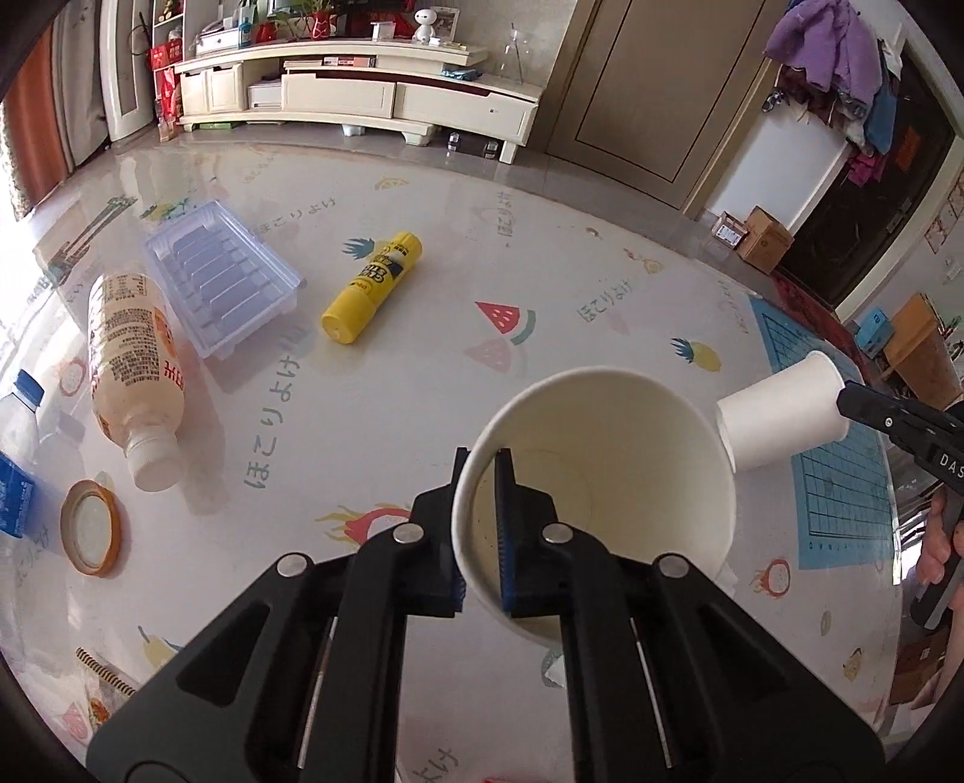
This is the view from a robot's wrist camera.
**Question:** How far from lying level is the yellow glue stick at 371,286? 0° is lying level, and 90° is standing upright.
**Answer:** 4 degrees

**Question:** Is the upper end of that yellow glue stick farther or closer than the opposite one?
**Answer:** farther

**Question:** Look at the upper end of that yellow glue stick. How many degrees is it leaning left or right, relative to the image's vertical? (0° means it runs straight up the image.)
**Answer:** right by 39 degrees

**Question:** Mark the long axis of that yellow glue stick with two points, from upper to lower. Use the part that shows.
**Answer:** 415,235 and 331,340

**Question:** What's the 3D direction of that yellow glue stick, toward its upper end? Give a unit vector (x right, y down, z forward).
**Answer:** x=0.35, y=-0.80, z=0.49

